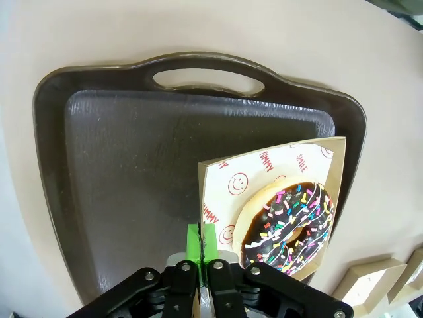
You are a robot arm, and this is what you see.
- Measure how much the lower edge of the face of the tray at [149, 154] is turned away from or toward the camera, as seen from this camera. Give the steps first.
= Normal (right, down, forward): x=0.09, y=0.36, z=-0.93
Result: 20 degrees away
